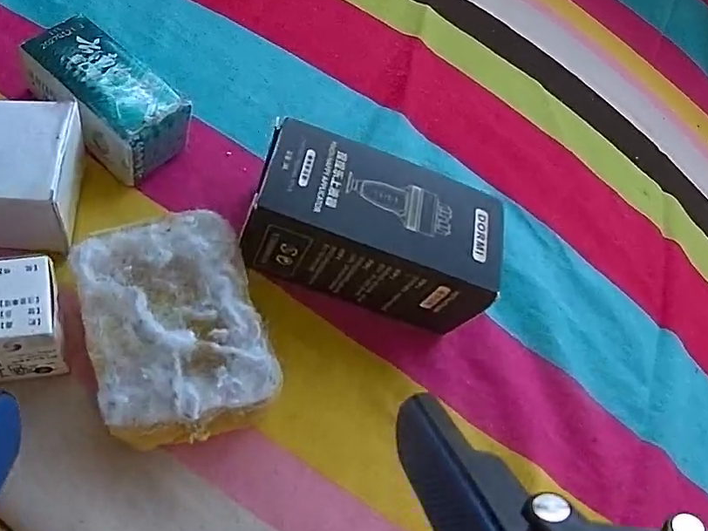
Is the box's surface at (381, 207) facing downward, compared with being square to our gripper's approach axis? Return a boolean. False
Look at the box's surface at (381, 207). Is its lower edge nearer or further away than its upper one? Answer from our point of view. Nearer.
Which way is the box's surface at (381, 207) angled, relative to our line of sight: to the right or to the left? Right.
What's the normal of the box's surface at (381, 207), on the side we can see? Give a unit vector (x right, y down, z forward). x=0.34, y=-0.40, z=-0.85
